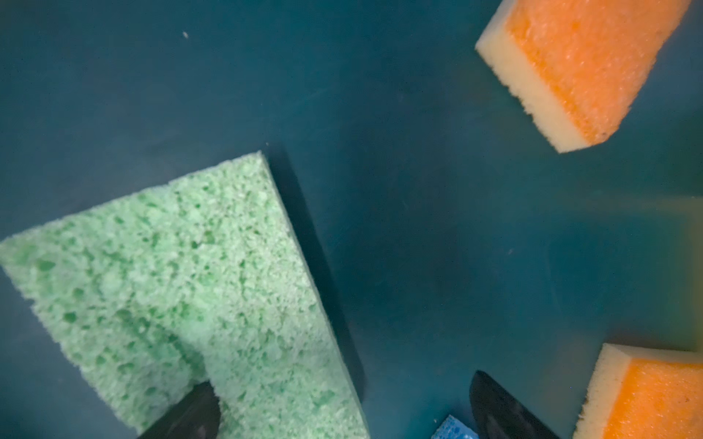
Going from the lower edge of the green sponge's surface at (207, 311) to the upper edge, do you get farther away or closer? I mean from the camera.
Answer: Closer.
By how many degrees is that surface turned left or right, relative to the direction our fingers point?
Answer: 15 degrees right.
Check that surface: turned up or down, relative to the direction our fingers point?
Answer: Up.
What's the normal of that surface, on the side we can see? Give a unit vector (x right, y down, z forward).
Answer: (0.27, 0.08, -0.96)
